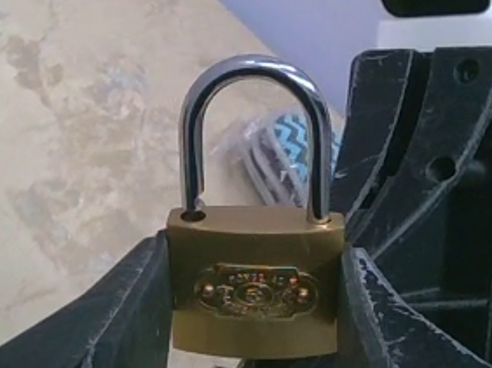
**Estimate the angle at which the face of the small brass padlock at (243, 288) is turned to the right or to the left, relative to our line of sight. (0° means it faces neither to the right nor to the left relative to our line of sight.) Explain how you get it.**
Normal (right, down, forward): (-0.10, 0.38, -0.92)
Result: 7° to the left

